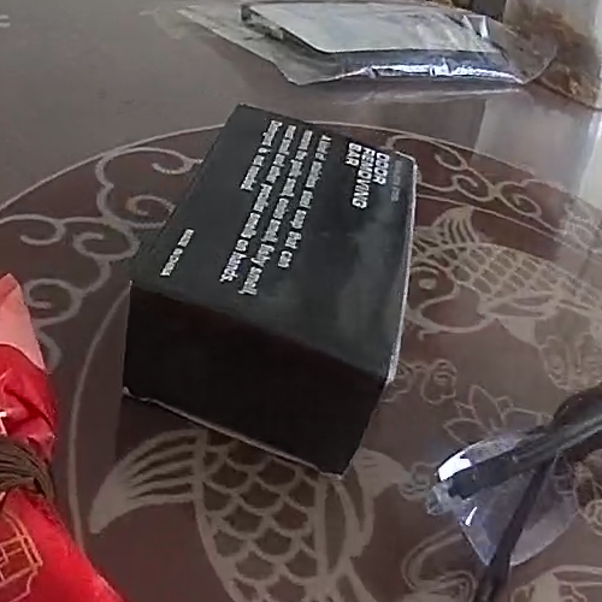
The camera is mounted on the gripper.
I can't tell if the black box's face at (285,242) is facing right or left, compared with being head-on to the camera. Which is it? right
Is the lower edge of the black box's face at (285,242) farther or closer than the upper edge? closer
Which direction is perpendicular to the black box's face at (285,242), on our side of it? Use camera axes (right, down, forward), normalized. (0.24, -0.75, -0.61)
